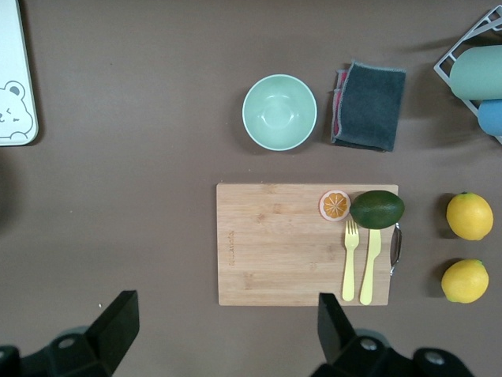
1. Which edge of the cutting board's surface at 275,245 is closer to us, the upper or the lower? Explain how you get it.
Normal (right, down, forward): x=-0.01, y=0.18, z=-0.98
Result: the upper edge
